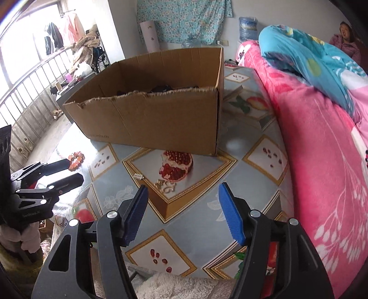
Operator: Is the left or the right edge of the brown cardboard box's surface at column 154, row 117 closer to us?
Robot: right
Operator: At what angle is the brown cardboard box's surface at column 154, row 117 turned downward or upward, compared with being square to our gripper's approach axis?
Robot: 42 deg down
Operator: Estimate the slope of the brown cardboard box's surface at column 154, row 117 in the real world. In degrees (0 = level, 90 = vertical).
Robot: 89 deg
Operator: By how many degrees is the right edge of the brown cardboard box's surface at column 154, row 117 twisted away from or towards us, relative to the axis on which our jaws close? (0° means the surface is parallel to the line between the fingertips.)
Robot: 14 deg towards
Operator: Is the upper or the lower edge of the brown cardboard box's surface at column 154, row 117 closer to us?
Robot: upper
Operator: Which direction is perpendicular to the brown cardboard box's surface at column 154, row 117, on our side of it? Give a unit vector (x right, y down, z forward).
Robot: x=-0.25, y=0.80, z=-0.55
